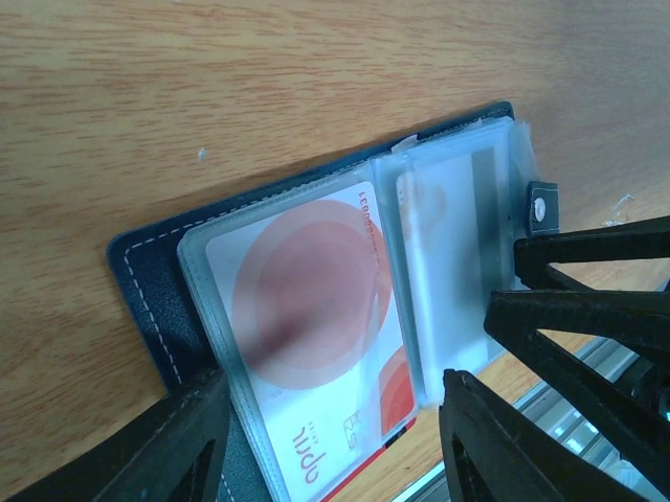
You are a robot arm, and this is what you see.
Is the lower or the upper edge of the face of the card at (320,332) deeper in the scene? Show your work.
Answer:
Normal (right, down, forward): [0.61, 0.14, -0.78]
Result: Lower
